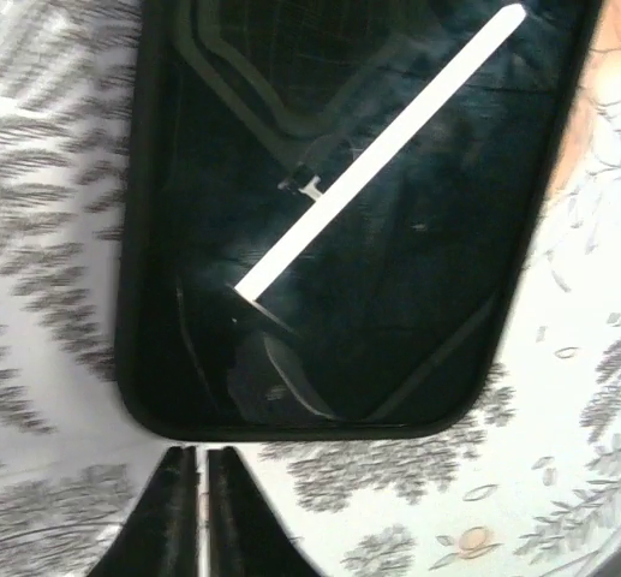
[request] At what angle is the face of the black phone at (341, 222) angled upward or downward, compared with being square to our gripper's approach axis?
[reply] up by 11°
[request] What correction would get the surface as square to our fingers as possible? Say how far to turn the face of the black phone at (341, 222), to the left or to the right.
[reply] turn it left by 10°
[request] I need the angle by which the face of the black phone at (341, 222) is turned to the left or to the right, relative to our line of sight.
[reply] right by 25°
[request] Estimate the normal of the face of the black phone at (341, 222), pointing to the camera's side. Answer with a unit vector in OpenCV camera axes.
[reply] [0.36, 0.24, -0.90]
